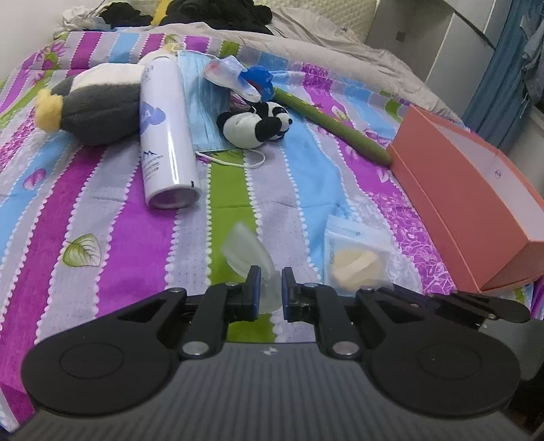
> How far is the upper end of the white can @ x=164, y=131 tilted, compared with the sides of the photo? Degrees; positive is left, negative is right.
5
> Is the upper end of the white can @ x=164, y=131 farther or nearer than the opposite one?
Farther
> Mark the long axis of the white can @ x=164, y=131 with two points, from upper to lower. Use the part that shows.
x=161, y=54 and x=174, y=210
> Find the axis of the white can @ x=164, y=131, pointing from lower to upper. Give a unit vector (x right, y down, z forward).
(-0.28, -0.93, 0.24)
